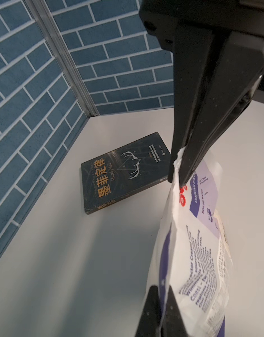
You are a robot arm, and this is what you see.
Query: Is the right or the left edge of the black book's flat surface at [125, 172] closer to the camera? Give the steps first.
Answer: Normal (right, down, forward): (-0.33, -0.66, -0.67)
Result: the right edge
